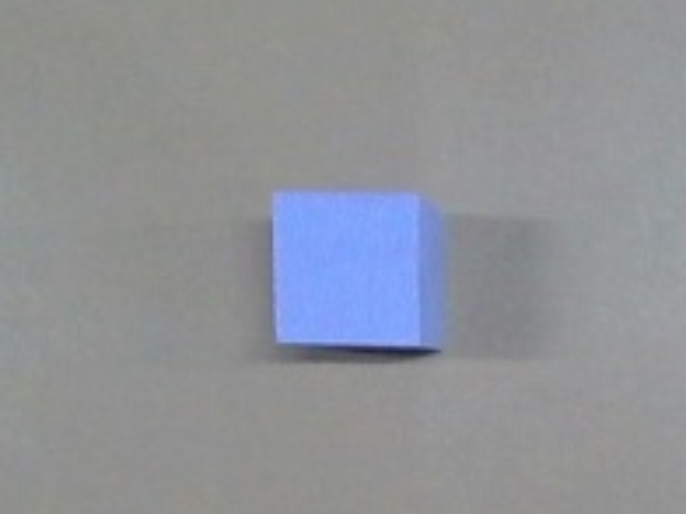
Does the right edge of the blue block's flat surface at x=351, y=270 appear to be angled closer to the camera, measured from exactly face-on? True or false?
true
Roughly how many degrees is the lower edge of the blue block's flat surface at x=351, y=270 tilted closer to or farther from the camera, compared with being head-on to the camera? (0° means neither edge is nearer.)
closer to the camera by 4 degrees
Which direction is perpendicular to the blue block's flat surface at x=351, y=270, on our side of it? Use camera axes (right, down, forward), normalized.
(-0.25, -0.08, -0.97)
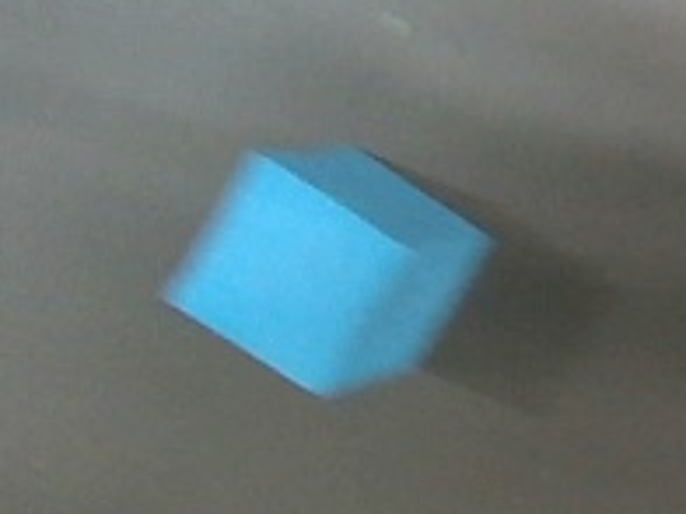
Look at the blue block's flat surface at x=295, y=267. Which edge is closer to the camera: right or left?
the right edge
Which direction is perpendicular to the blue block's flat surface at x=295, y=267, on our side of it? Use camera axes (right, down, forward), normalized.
(-0.46, 0.08, -0.89)
